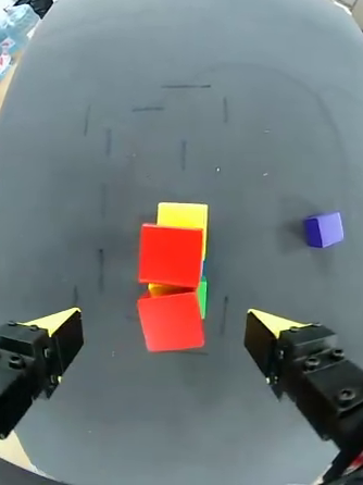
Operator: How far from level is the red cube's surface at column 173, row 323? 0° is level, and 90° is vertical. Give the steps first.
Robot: Normal (right, down, forward): (-0.03, 0.05, -1.00)
Up: (-0.04, 0.02, -1.00)
Result: 1°
